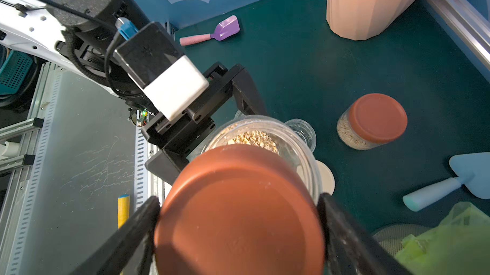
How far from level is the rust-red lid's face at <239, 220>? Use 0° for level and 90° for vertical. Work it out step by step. Normal (right, down, forward): x=-0.01, y=0.19, z=-0.98
Up: x=-0.17, y=-0.22, z=-0.96
Result: 26 degrees
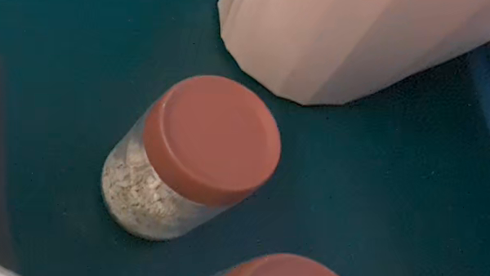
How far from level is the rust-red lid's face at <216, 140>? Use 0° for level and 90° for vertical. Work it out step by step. Normal (right, down, forward): x=0.53, y=-0.36, z=-0.77
Up: x=0.51, y=-0.45, z=-0.73
Result: 6 degrees
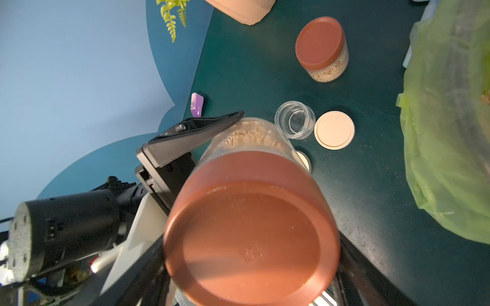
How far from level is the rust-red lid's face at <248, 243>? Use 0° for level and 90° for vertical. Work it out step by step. Normal (right, down, forward): x=-0.03, y=0.32, z=-0.95
Up: x=-0.58, y=0.02, z=-0.81
Result: 37 degrees
